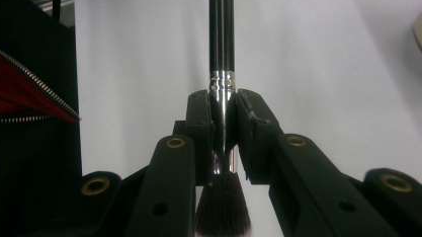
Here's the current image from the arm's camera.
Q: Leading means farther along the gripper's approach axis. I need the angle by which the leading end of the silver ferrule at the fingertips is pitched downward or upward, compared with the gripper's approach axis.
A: up by 75 deg
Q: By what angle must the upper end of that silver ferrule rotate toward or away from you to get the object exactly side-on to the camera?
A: turn it away from me by 5 deg
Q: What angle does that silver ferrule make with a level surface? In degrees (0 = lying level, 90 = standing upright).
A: 20 deg
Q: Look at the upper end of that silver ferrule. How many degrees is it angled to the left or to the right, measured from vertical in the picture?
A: left by 1 deg
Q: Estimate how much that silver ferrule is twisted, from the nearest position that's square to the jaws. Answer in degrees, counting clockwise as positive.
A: -2
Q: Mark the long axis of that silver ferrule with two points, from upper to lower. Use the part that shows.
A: (x=223, y=71) and (x=225, y=173)
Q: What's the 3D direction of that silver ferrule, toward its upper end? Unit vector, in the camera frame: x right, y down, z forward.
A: (-0.02, -1.00, -0.06)
